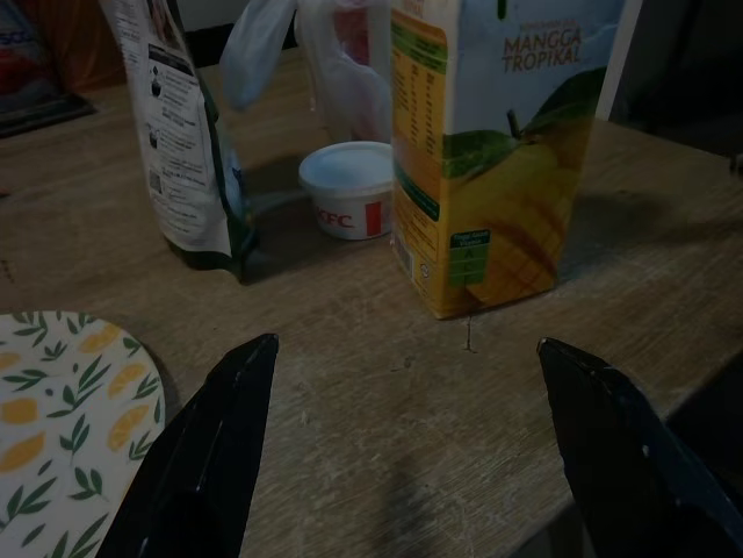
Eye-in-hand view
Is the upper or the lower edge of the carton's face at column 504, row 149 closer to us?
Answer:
upper
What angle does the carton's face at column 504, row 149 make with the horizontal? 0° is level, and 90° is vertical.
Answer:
89 degrees
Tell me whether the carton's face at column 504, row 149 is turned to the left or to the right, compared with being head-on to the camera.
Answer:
right
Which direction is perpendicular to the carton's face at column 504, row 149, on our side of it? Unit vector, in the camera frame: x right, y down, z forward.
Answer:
x=0.26, y=0.61, z=-0.75
